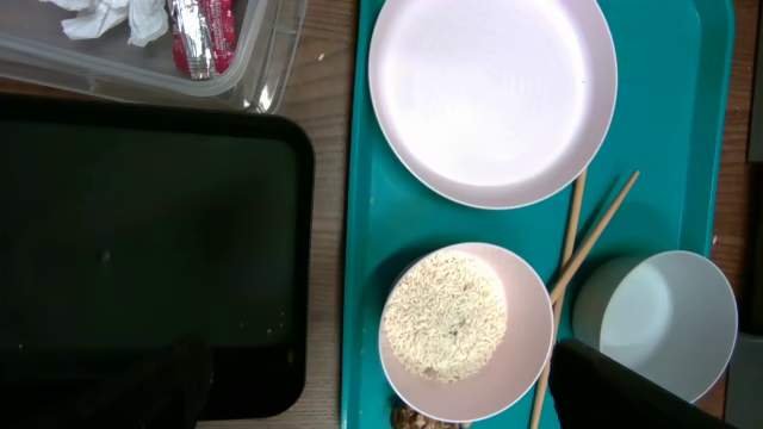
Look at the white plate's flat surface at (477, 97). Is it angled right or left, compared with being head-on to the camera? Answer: Right
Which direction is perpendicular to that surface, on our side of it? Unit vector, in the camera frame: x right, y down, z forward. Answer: (0.18, 0.06, -0.98)
